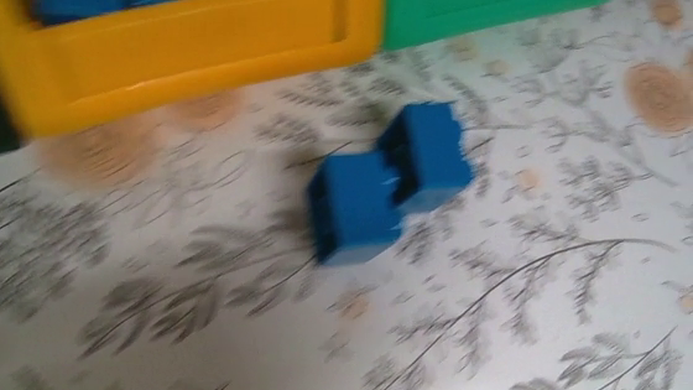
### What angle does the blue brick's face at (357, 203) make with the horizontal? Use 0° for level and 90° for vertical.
1 degree

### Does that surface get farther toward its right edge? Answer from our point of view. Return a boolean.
True

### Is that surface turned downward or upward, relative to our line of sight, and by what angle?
19 degrees up

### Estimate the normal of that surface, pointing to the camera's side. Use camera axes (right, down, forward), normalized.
(0.29, -0.33, -0.90)

